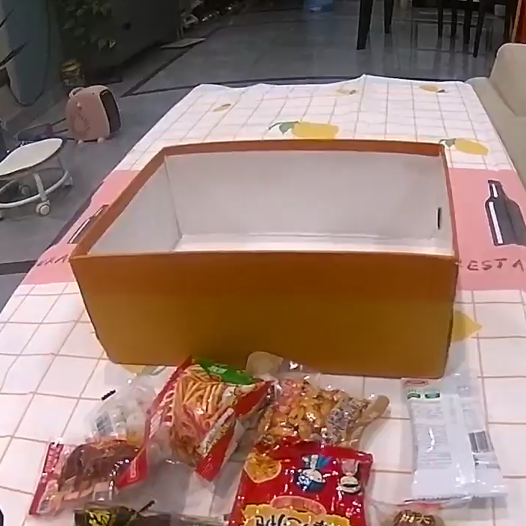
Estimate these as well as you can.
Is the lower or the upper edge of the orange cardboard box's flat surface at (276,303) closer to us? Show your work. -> Normal (right, down, forward): [-0.21, 0.55, -0.81]
Result: The upper edge.
